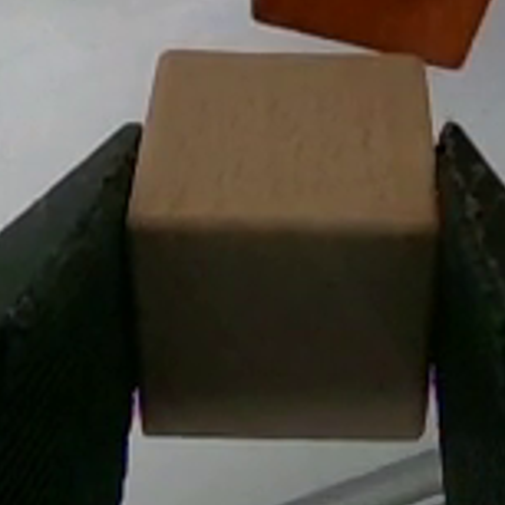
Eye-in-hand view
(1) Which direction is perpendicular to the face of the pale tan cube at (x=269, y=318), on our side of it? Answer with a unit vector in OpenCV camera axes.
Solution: (-0.06, 0.59, -0.80)
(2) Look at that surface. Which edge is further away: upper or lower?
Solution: lower
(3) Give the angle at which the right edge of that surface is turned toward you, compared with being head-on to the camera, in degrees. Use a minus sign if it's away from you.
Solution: 4
